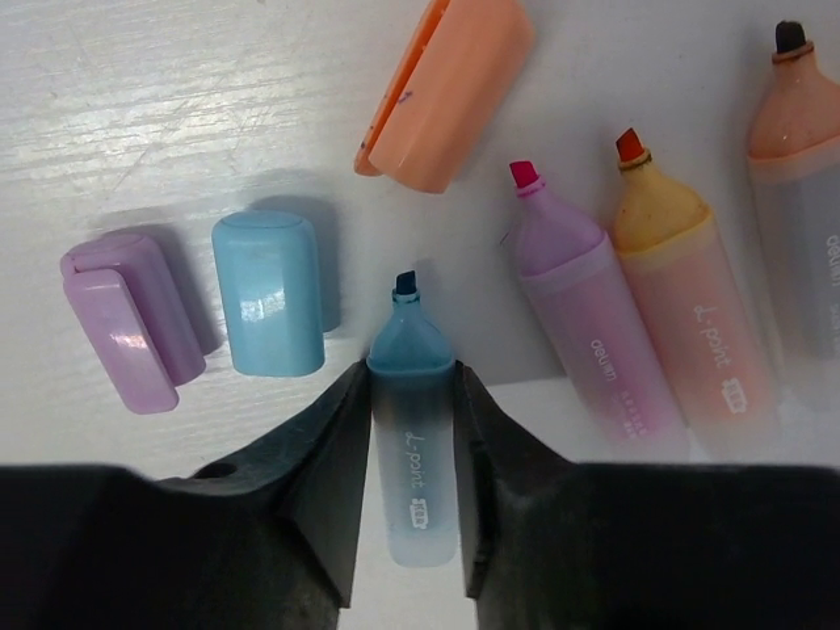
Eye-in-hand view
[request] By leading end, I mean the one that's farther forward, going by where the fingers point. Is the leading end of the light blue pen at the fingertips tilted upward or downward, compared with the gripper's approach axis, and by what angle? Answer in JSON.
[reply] {"direction": "up", "degrees": 62}
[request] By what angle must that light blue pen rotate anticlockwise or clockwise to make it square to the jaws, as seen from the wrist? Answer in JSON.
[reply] {"turn": "clockwise", "degrees": 2}
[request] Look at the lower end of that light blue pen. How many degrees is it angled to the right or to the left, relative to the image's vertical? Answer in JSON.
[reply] {"direction": "right", "degrees": 4}
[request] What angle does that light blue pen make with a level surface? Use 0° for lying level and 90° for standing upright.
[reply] 4 deg
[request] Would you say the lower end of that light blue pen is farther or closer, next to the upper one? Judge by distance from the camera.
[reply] Farther
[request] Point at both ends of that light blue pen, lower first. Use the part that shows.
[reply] (422, 567) and (404, 273)
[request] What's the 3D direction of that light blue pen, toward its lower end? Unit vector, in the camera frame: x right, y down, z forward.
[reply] x=0.05, y=0.92, z=0.39
